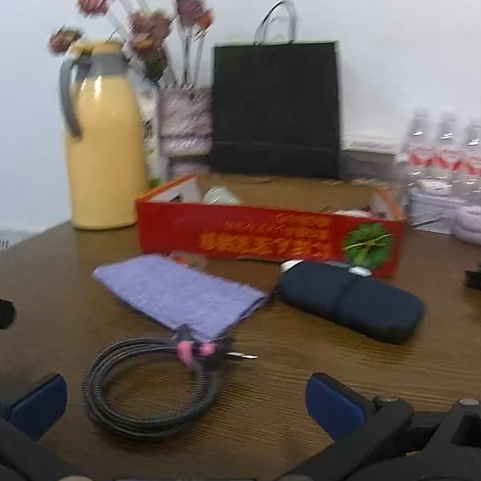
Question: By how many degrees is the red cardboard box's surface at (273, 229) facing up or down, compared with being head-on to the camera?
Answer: Down by 19°.

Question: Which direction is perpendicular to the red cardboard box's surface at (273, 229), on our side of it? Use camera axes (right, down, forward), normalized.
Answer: (-0.21, 0.34, -0.92)

